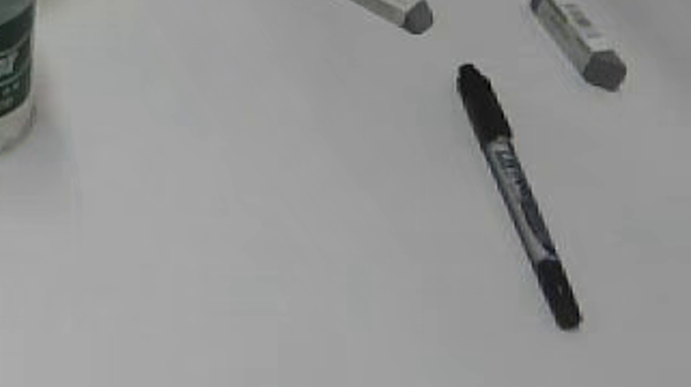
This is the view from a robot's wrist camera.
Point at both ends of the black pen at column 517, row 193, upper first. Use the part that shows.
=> column 464, row 65 and column 573, row 328
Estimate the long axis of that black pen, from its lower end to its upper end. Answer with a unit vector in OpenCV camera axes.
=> [-0.20, -0.77, 0.60]
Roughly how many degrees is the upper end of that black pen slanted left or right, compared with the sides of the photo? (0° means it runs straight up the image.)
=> 22° left.
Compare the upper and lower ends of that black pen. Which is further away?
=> The upper end.
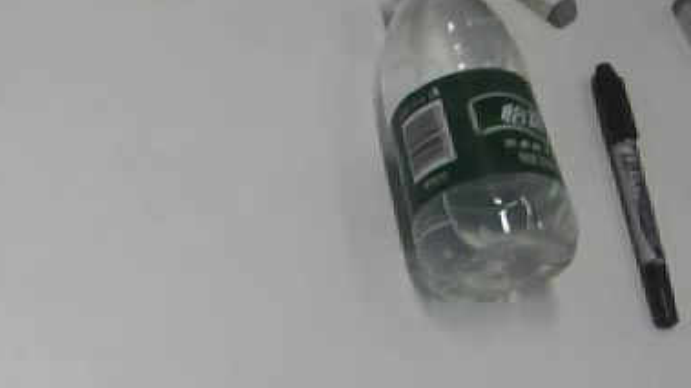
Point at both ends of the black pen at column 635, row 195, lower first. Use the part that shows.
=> column 669, row 327 and column 601, row 65
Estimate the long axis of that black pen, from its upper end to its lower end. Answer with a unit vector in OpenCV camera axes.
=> [0.07, 0.82, -0.57]
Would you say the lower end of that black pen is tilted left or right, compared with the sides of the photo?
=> Right.
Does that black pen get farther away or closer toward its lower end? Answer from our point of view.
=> Closer.
